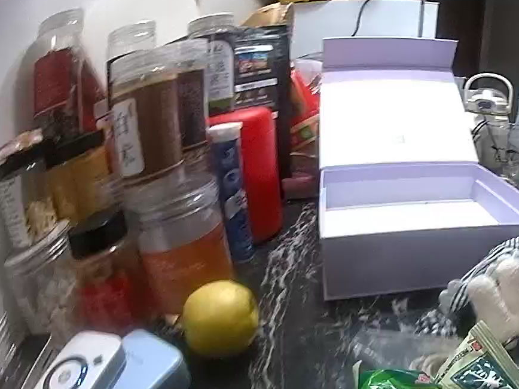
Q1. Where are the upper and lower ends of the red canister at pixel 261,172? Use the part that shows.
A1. 257,106 and 269,239

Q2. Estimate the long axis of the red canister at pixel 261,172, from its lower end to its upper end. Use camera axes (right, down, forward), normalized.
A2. x=-0.14, y=-0.96, z=-0.26

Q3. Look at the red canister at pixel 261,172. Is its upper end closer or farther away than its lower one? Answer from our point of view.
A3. Closer

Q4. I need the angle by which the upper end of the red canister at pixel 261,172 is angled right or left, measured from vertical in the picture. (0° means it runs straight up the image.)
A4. 5 degrees left

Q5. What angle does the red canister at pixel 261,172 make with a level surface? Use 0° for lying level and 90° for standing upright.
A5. 88 degrees

